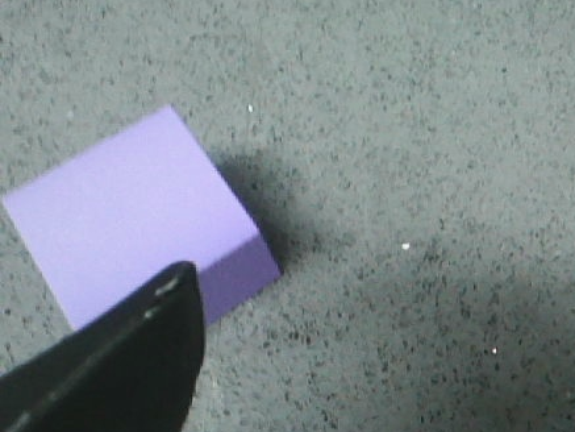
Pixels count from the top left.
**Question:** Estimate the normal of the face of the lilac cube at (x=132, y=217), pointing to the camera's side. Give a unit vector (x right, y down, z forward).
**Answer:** x=-0.10, y=-0.32, z=-0.94

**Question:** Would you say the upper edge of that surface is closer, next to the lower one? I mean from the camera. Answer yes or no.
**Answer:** no

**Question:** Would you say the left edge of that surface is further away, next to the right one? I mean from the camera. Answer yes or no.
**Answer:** yes

